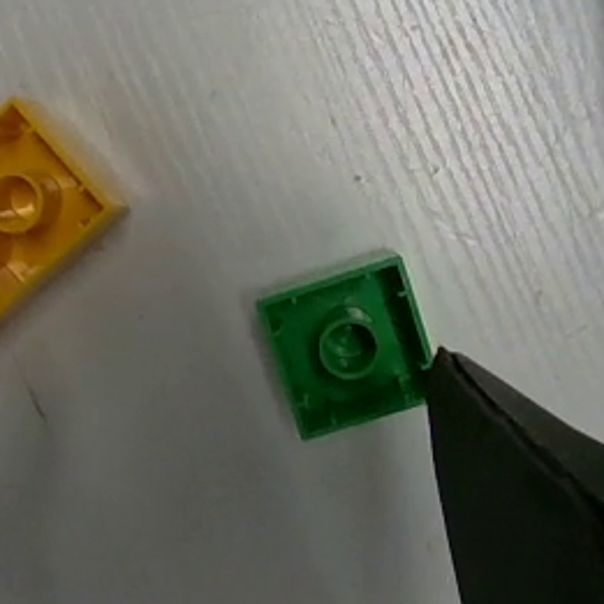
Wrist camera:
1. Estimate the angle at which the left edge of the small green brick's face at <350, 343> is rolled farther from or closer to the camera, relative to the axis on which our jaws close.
farther by 2°
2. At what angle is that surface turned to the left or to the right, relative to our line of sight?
right by 4°
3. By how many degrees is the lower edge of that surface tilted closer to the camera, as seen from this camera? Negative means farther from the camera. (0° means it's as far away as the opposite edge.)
-7
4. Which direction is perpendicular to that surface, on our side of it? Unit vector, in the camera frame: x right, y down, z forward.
(0.02, 0.08, -1.00)
